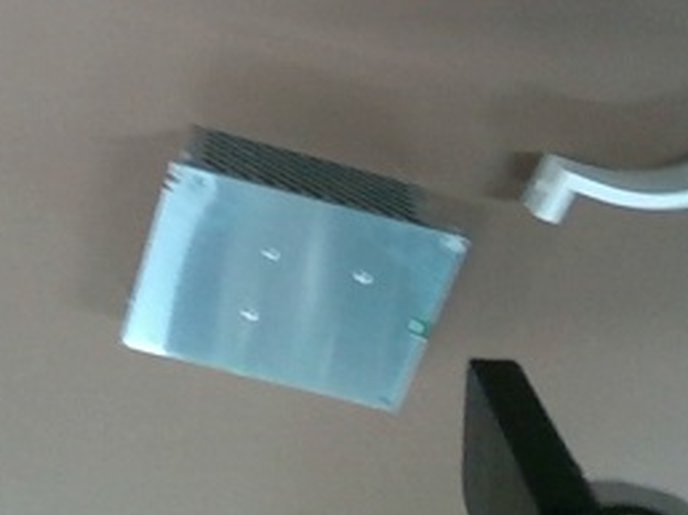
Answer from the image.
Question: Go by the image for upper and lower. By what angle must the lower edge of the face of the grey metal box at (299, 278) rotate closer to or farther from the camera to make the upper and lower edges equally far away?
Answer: Turn it 33° closer to the camera

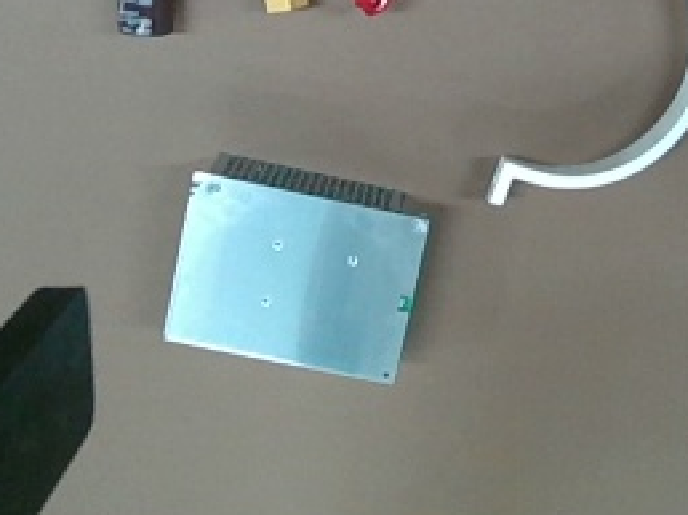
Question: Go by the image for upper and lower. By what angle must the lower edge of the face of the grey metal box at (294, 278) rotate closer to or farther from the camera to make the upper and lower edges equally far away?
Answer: Turn it 22° closer to the camera

